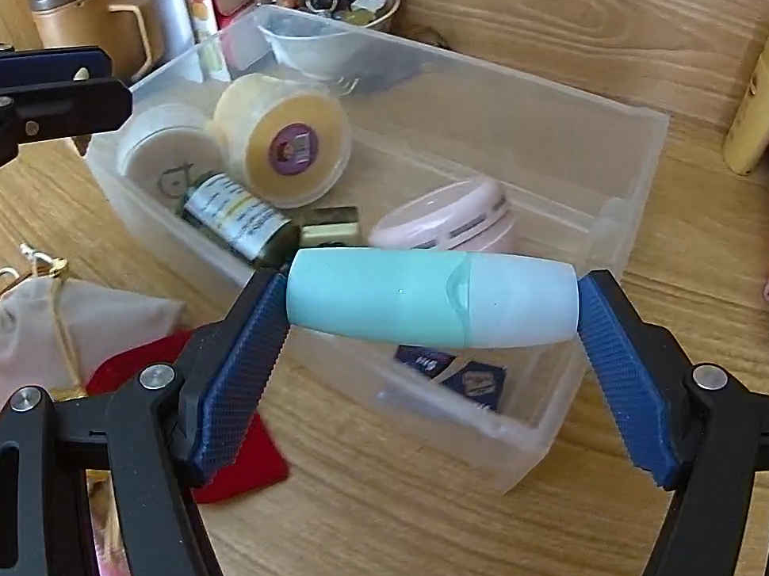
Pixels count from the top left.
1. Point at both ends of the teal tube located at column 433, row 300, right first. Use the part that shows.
column 581, row 309 and column 286, row 282
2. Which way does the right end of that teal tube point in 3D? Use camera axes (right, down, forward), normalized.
(0.99, 0.11, -0.11)
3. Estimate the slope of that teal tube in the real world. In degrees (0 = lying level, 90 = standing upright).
2 degrees
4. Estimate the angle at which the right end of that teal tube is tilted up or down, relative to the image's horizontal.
down by 5 degrees
